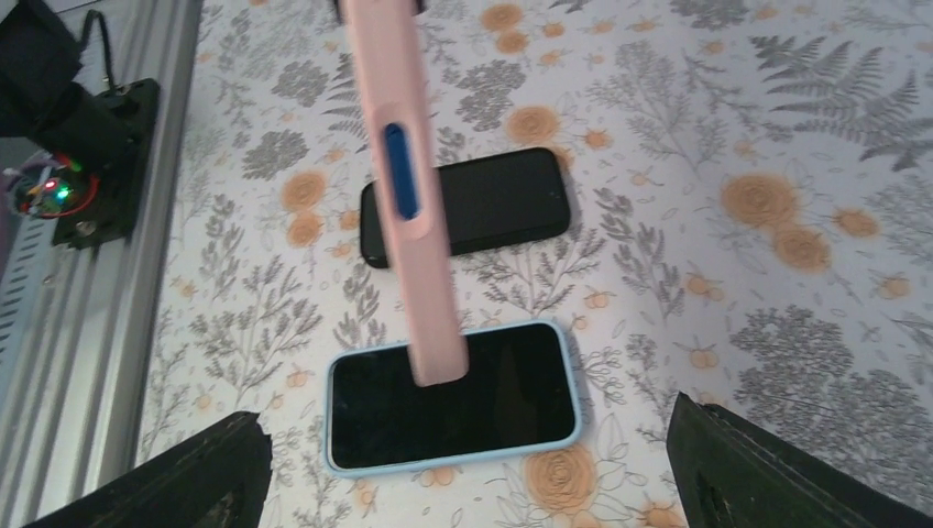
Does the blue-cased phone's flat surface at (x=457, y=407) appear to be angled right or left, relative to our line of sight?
Left.
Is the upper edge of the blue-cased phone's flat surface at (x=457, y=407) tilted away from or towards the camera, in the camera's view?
Away.
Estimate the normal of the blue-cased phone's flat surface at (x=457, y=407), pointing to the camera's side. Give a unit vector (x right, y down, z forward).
(-0.19, -0.47, -0.86)
